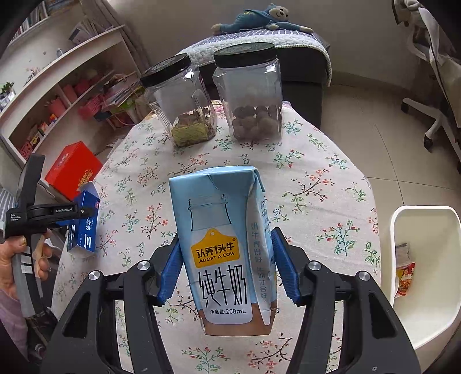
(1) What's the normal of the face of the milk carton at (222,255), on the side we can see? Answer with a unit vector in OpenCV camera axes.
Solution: (-0.04, -0.17, -0.98)
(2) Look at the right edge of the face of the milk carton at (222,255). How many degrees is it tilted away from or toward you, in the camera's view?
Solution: toward me by 5 degrees
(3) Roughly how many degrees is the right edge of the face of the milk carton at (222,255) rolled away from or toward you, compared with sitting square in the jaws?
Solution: toward me by 3 degrees
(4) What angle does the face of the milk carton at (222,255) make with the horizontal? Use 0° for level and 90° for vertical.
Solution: 27 degrees
